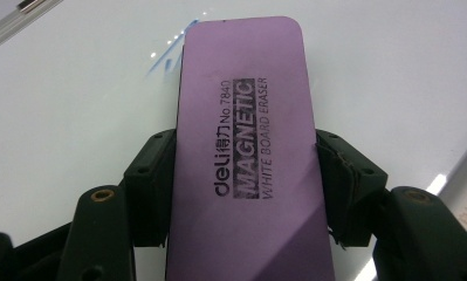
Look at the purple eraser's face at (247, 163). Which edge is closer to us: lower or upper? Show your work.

Normal (right, down, forward): x=-0.02, y=-0.34, z=-0.94
Result: the lower edge

